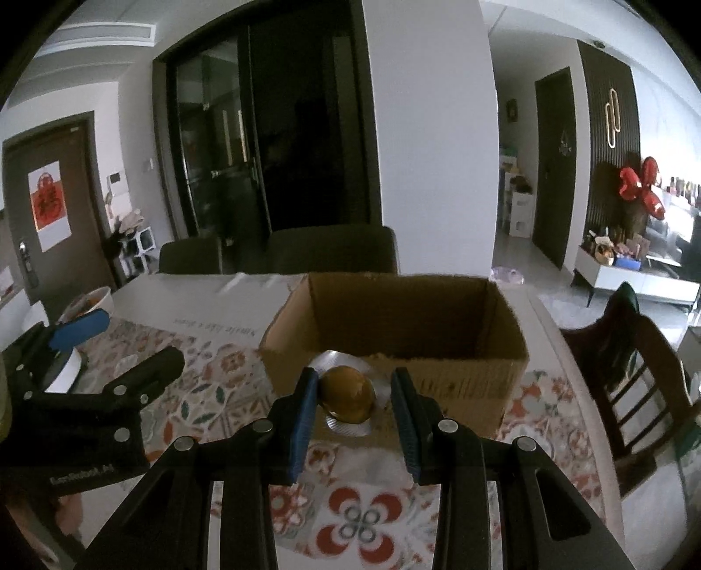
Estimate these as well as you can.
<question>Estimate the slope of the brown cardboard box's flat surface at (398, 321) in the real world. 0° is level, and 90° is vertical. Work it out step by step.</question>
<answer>Normal (right, down, forward): (-0.20, 0.45, -0.87)
Up: (-0.10, -0.88, -0.47)
Result: 88°.</answer>
